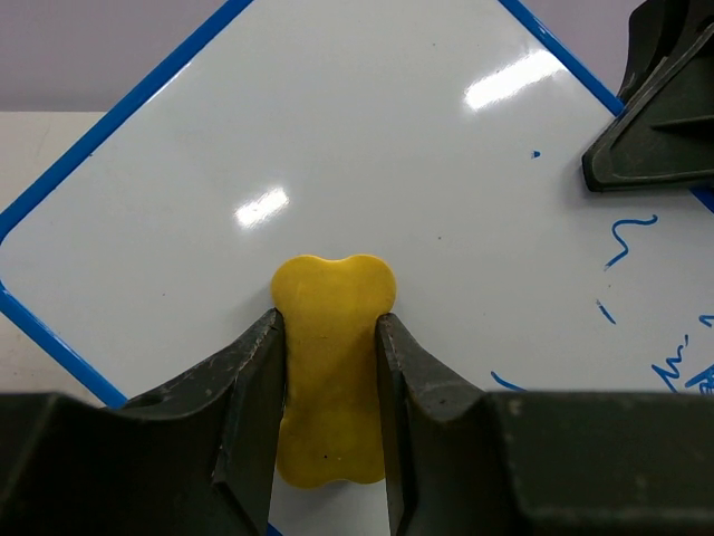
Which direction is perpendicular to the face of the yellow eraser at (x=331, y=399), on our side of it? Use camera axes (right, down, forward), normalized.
x=0.09, y=0.04, z=-1.00

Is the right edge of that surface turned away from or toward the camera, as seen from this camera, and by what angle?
away by 2 degrees

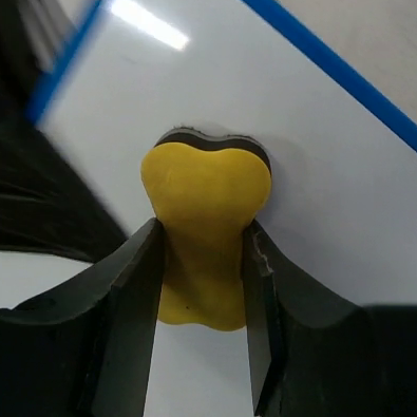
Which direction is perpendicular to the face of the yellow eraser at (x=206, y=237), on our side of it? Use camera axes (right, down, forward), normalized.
x=-0.08, y=0.48, z=-0.87

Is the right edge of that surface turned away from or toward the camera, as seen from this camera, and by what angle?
toward by 6 degrees

